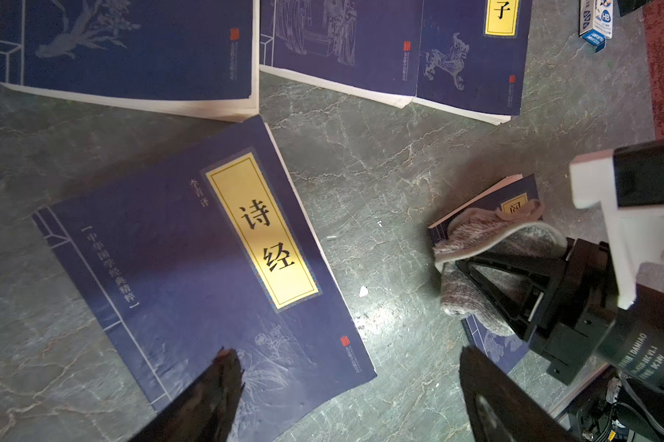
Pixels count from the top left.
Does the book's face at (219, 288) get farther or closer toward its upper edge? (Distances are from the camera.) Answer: closer
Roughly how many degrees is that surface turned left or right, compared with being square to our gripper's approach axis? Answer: right by 16°
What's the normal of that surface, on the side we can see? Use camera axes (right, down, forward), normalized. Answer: [0.19, 0.12, -0.97]
